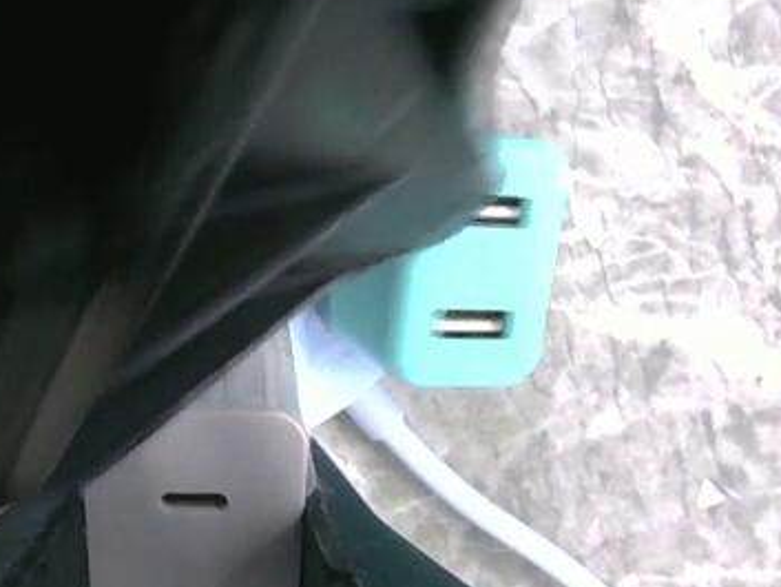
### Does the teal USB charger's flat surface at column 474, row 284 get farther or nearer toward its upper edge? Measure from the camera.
nearer

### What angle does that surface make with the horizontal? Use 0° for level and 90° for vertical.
3°

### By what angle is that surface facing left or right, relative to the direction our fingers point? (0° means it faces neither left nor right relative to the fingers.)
right by 15°

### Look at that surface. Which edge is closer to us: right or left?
left

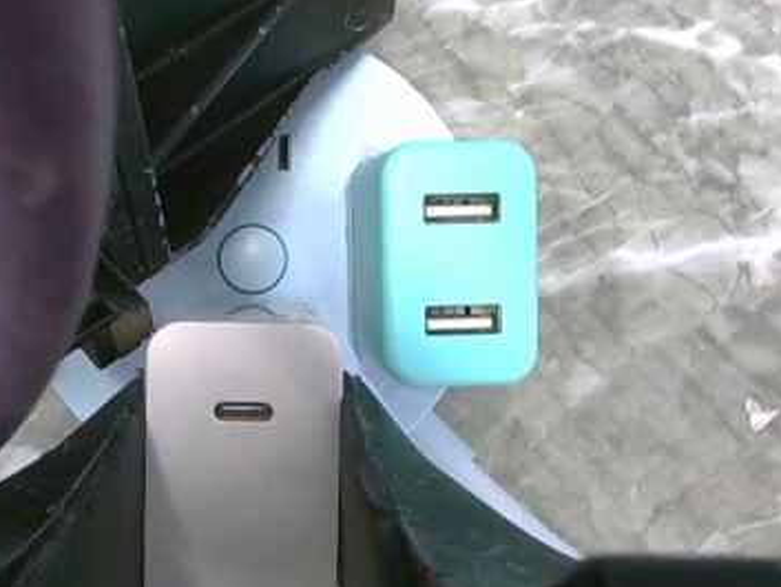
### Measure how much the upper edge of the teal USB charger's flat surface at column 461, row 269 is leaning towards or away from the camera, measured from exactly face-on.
away by 1°

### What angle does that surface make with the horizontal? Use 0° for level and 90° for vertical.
4°

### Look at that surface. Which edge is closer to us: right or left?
left

